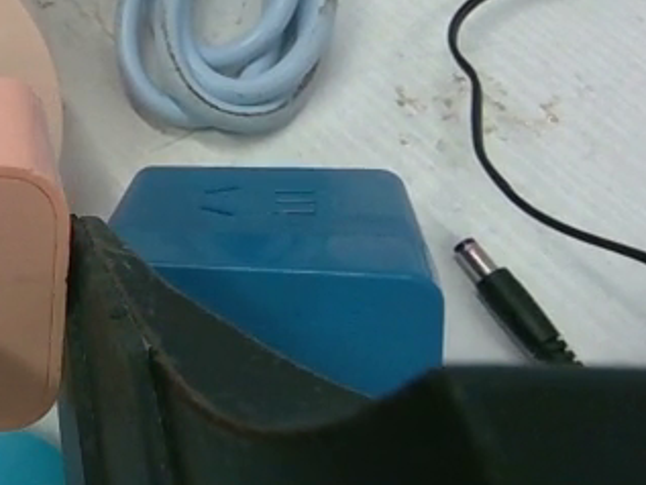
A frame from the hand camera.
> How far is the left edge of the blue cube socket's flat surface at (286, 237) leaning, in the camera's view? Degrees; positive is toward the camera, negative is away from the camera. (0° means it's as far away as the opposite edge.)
3
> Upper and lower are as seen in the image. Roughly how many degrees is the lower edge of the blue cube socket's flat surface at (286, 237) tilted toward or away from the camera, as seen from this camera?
67 deg toward
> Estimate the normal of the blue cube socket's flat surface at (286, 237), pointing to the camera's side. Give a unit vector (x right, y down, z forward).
[0.03, -0.92, -0.40]
